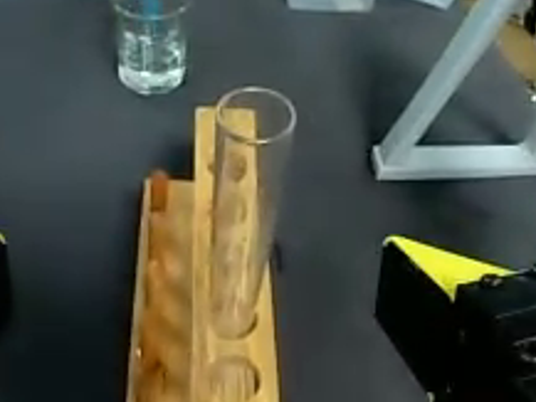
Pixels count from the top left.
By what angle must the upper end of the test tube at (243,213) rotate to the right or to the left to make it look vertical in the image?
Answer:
turn it 7 deg to the left
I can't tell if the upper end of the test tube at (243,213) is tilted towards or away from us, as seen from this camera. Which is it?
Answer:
towards us
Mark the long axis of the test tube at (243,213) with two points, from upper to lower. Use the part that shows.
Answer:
(258,88) and (226,338)
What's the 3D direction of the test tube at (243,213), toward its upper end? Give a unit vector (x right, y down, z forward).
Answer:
(0.10, -0.64, -0.76)
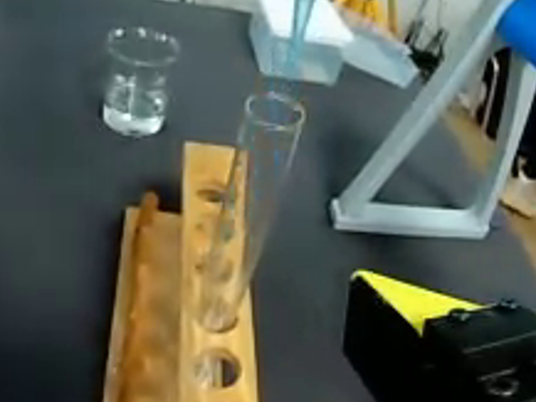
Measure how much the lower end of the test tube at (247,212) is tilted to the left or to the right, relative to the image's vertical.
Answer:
17 deg to the left
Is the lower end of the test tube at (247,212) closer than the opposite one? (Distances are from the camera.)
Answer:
no
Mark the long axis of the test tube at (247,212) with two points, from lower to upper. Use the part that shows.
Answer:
(208,330) and (280,92)
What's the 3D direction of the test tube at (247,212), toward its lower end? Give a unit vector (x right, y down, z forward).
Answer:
(-0.23, 0.71, 0.66)
